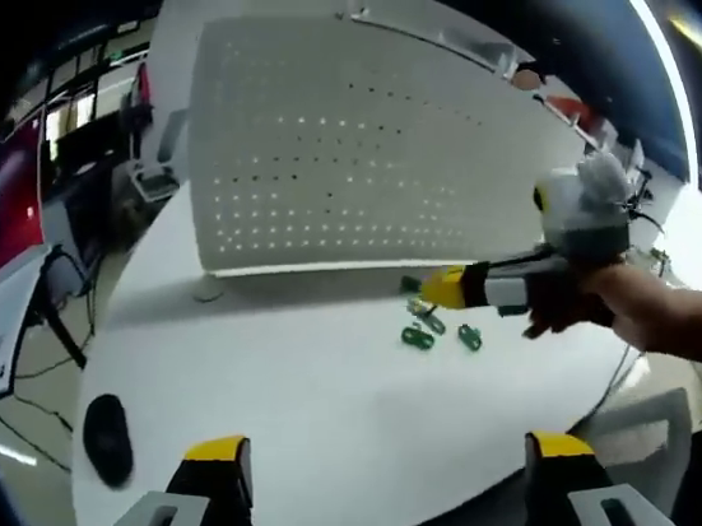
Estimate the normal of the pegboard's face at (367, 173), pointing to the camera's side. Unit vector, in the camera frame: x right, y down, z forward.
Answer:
x=0.26, y=0.57, z=-0.78
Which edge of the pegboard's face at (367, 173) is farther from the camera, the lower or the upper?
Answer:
The lower edge.
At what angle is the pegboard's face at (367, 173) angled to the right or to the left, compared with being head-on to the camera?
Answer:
To the right by 18°.
